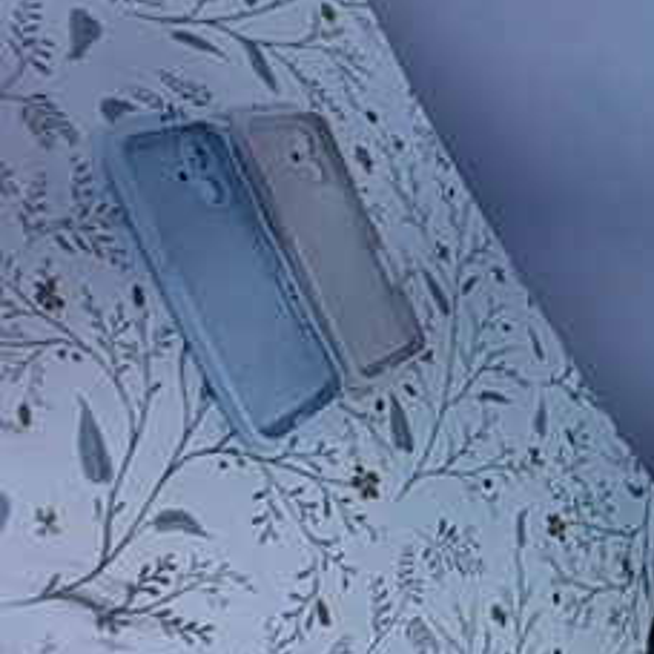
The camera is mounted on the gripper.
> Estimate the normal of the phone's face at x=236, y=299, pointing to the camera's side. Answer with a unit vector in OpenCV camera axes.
(0.70, -0.36, -0.62)
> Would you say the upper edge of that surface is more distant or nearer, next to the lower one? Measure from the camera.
more distant
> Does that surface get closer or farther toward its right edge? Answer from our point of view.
farther
